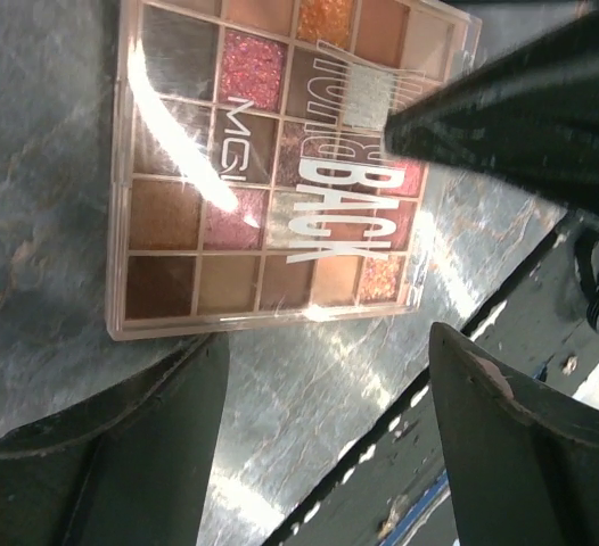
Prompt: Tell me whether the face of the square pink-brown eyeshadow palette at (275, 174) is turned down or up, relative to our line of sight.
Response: Down

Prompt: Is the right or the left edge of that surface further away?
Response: The right edge

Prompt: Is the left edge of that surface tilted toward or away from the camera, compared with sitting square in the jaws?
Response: Toward the camera

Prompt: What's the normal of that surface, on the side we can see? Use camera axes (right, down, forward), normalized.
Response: x=0.50, y=0.32, z=-0.80

